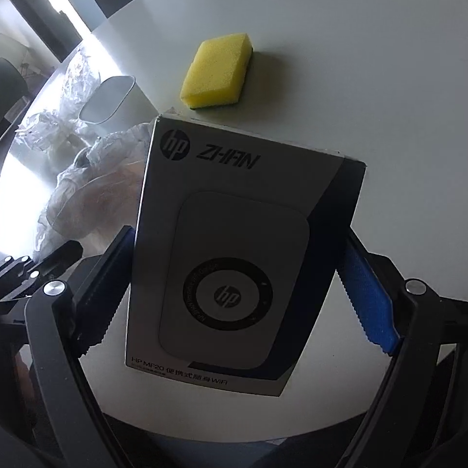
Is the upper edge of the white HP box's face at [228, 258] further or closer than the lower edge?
Closer.

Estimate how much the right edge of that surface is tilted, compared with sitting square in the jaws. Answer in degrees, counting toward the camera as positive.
0

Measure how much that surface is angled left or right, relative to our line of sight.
2° left.

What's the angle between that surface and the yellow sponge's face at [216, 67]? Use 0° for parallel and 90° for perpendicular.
40°.

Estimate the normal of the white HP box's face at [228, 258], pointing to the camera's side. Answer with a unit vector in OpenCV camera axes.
(-0.01, 0.32, -0.95)

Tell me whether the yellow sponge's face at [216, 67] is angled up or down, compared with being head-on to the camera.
Up.

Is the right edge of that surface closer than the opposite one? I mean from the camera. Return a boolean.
True

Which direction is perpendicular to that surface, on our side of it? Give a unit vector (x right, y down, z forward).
(-0.30, -0.31, -0.90)

